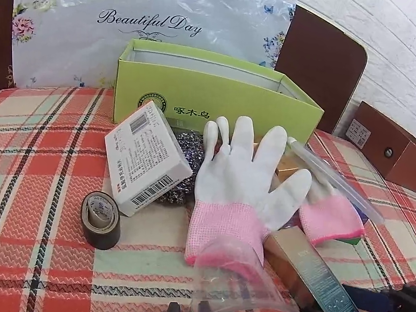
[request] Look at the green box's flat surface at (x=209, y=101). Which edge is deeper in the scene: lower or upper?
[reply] Lower.
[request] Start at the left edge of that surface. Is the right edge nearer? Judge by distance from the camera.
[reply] No.
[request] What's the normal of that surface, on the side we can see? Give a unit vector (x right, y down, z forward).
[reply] x=0.12, y=0.59, z=-0.80
